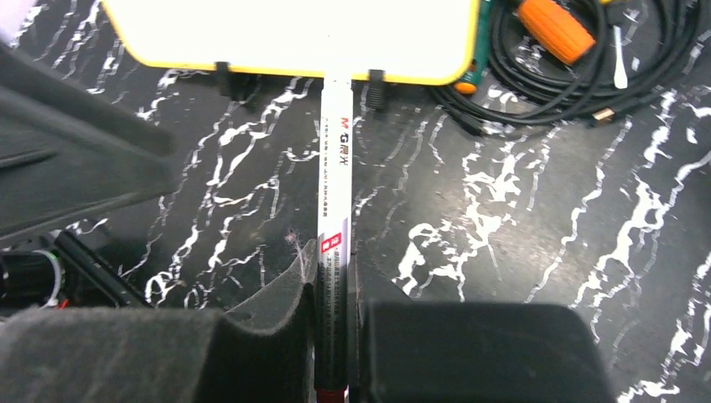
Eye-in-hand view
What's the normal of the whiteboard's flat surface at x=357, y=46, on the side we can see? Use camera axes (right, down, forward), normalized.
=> x=-0.34, y=0.64, z=-0.69
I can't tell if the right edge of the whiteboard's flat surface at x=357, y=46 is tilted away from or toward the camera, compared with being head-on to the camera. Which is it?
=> toward
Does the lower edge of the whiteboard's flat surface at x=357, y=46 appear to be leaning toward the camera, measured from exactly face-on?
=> no
